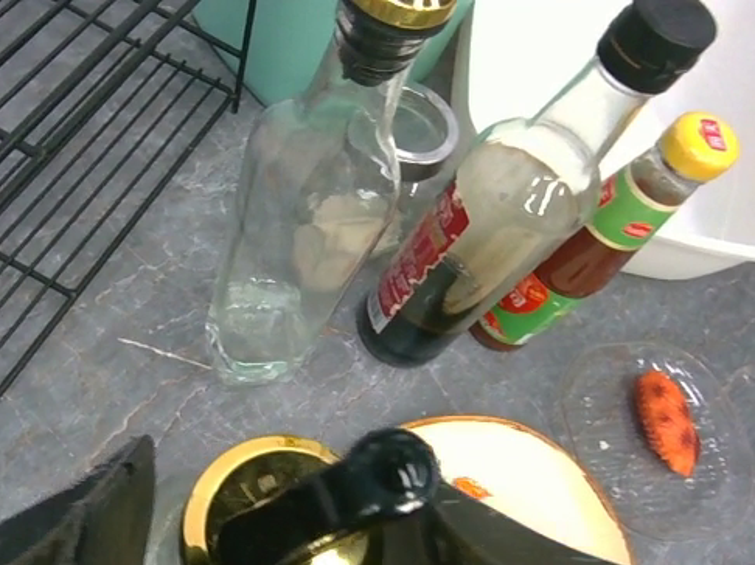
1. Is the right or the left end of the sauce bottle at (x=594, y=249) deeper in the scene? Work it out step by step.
Ends: left (x=489, y=351); right (x=726, y=122)
Axis, right to left (right, down, forward): x=-0.33, y=0.58, z=0.75
Result: Left
